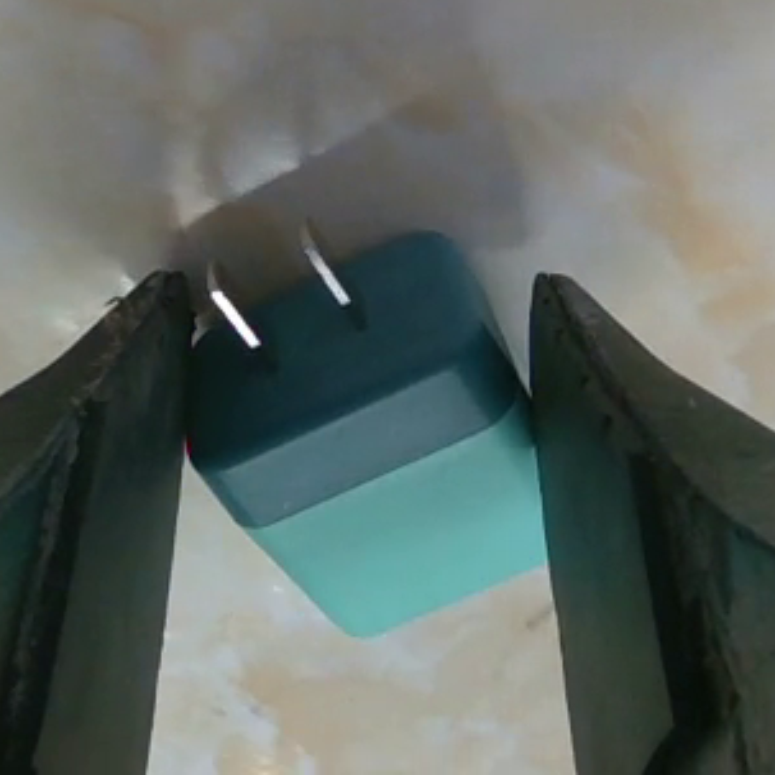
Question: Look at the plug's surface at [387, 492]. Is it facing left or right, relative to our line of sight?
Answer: right

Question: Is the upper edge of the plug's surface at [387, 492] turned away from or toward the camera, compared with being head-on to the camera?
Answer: toward

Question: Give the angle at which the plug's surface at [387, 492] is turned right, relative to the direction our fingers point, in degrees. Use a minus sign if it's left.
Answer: 9

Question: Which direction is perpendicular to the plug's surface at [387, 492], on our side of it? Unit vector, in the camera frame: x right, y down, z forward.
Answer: [0.16, 0.69, -0.71]

